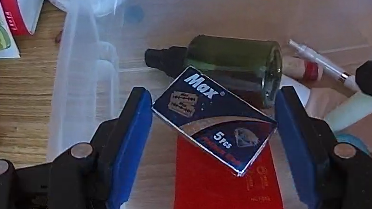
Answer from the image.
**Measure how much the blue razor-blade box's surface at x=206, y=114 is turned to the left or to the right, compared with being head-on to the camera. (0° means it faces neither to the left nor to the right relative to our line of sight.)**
0 degrees

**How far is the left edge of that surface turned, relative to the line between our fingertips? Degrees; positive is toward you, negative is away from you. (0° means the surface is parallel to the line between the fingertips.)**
1

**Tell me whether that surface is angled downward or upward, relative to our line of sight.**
Upward

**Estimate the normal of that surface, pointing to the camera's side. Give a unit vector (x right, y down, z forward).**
(-0.06, -0.30, -0.95)

